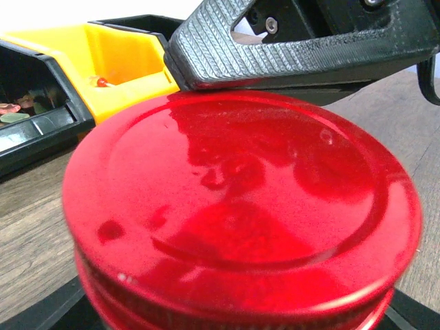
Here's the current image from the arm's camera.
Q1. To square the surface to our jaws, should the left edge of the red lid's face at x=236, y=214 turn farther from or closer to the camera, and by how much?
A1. turn it farther from the camera by 2°

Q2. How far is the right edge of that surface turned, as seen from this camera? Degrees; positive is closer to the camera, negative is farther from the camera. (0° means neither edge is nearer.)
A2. -5

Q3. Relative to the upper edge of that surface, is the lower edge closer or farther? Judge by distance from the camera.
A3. closer

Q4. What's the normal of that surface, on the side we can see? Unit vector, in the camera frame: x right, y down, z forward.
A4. x=0.02, y=-0.72, z=-0.69

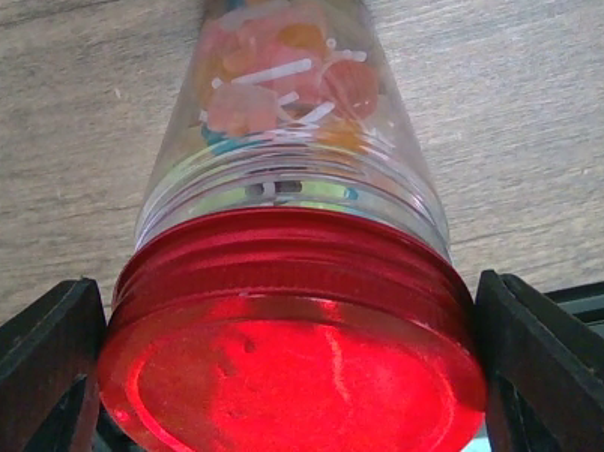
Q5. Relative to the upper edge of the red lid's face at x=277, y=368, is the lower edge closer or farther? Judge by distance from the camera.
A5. farther

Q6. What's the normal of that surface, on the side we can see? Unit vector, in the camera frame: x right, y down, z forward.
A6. x=-0.03, y=0.68, z=-0.74

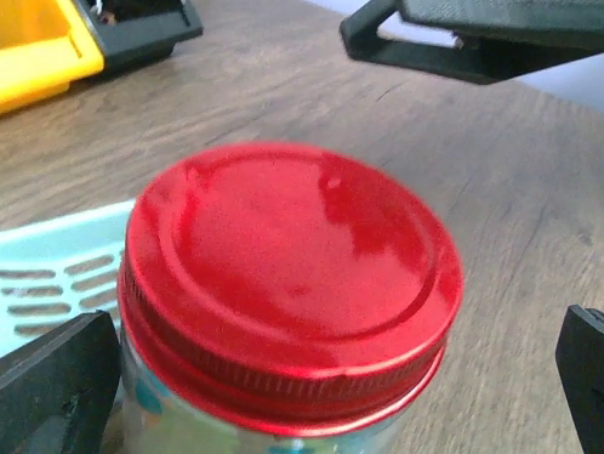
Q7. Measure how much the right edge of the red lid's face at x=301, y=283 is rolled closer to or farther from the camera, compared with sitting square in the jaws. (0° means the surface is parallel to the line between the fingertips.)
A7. farther by 14°

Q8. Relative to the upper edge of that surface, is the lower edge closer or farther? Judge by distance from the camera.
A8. closer

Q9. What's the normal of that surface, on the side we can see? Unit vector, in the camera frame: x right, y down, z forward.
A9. x=0.19, y=-0.72, z=-0.67

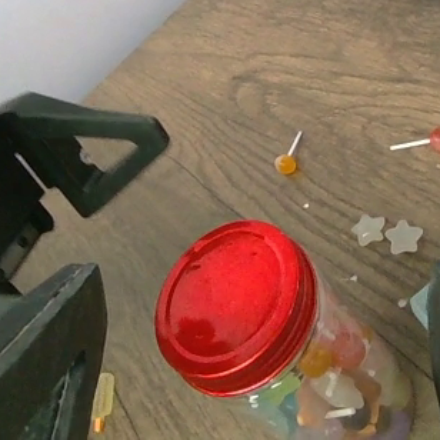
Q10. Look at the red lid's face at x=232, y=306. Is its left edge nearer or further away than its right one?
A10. further away

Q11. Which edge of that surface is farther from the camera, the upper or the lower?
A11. upper

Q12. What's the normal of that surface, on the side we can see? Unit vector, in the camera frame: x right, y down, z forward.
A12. x=-0.52, y=-0.51, z=-0.69

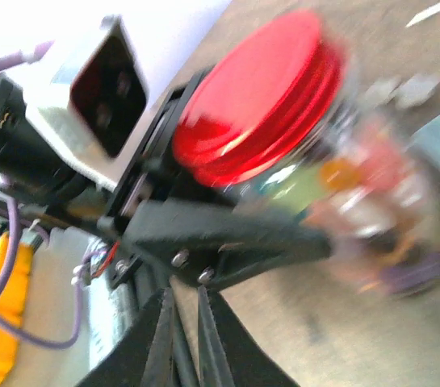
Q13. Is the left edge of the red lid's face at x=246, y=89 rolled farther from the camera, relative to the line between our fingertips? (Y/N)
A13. Y

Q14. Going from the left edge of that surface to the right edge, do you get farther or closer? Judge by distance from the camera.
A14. closer

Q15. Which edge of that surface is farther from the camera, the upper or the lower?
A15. upper

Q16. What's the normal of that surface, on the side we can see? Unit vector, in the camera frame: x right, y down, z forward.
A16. x=-0.67, y=-0.47, z=-0.57

